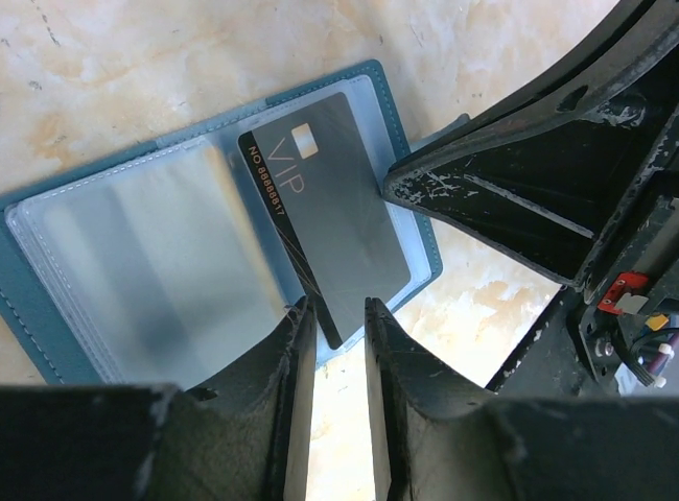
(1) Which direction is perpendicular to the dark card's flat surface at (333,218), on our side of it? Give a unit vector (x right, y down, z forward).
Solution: [0.63, 0.01, -0.78]
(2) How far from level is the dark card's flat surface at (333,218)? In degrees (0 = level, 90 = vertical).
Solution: 5 deg
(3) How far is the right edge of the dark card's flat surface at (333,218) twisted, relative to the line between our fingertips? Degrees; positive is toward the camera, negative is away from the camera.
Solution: -39
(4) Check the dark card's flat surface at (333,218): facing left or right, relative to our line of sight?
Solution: right
